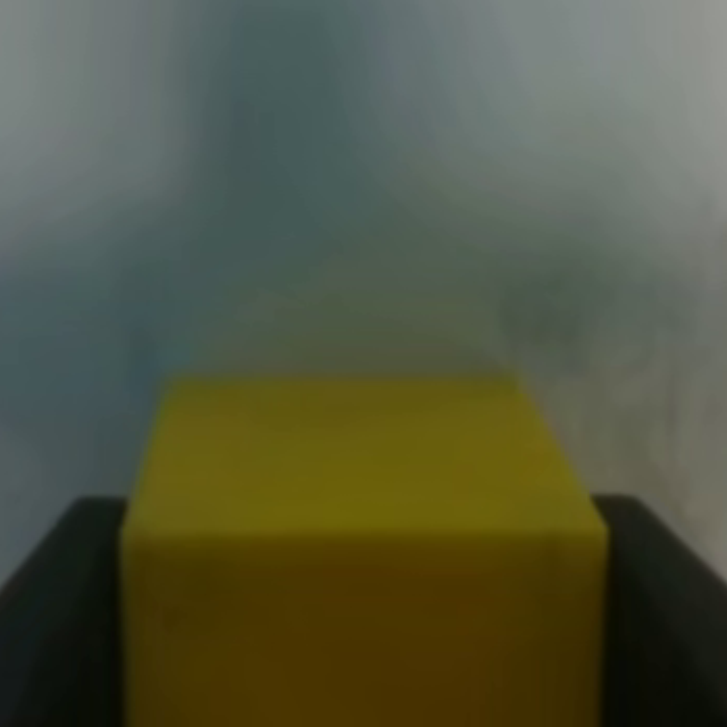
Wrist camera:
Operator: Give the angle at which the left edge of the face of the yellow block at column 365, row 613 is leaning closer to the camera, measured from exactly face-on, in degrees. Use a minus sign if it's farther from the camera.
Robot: 7
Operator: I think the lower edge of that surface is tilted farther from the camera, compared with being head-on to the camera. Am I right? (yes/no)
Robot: yes
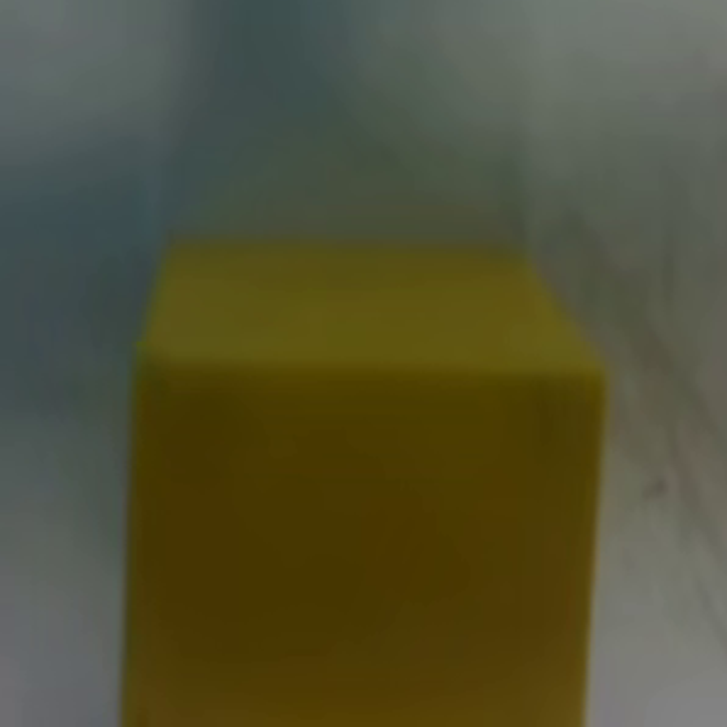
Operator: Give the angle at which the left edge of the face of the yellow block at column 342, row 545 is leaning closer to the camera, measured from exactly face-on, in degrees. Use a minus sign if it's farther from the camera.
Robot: 3
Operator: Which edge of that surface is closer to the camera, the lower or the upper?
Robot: upper
